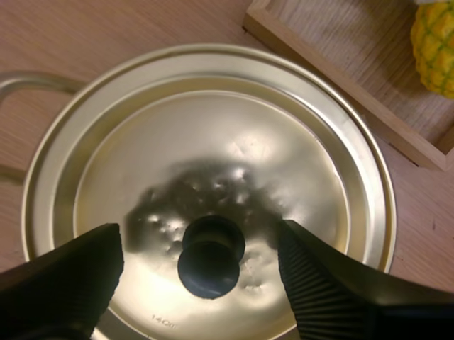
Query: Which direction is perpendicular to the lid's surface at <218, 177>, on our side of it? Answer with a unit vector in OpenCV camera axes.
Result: [0.02, 0.14, -0.99]
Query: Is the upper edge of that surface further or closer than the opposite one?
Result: closer
